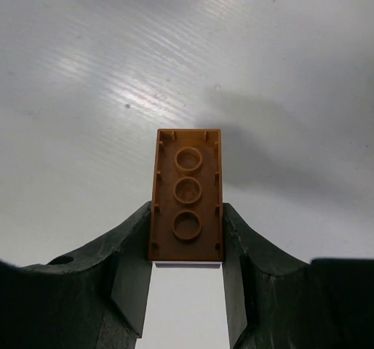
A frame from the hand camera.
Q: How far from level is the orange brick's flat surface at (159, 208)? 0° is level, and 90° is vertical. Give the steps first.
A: Normal (right, down, forward): [-0.05, -0.43, -0.90]
Up: [-0.21, 0.42, -0.88]
Result: 51 degrees
